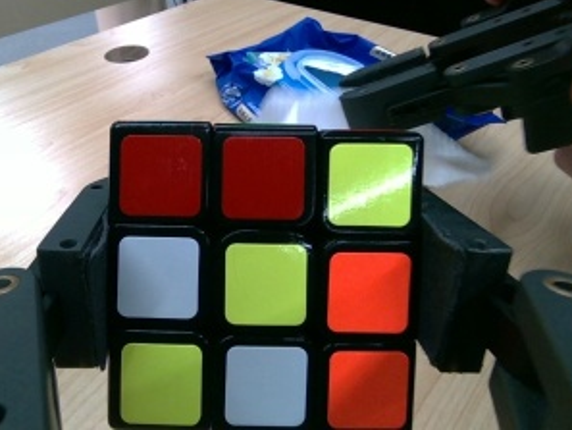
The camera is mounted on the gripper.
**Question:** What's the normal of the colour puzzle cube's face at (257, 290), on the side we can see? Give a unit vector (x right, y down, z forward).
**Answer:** (0.14, 0.10, -0.99)

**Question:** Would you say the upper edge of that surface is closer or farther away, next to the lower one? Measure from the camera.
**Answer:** Closer

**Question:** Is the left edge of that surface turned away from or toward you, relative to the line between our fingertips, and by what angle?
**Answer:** Away from me by 3 degrees

